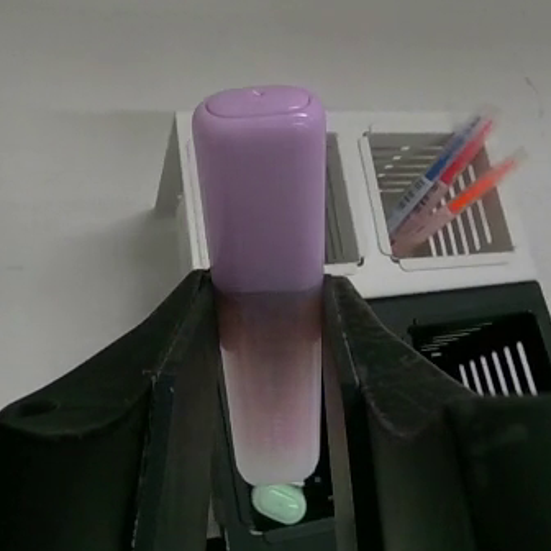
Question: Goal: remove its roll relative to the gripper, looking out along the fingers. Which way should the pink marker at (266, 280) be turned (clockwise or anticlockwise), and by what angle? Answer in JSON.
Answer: {"turn": "clockwise", "degrees": 1}

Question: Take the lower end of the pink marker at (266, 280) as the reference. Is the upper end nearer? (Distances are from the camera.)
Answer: yep

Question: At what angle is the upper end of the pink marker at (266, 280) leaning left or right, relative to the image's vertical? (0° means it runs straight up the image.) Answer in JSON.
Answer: {"direction": "left", "degrees": 4}

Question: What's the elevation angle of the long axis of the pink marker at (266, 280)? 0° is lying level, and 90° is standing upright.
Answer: 56 degrees

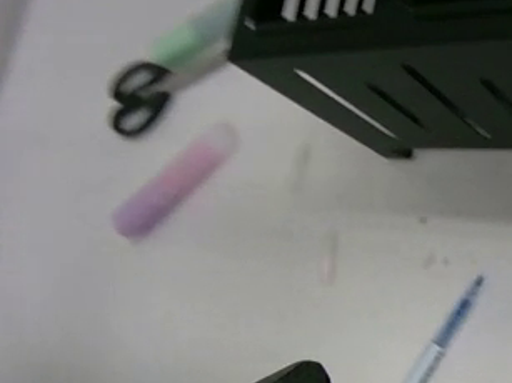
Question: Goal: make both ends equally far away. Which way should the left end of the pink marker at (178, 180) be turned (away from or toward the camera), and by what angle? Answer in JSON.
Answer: {"turn": "toward", "degrees": 25}

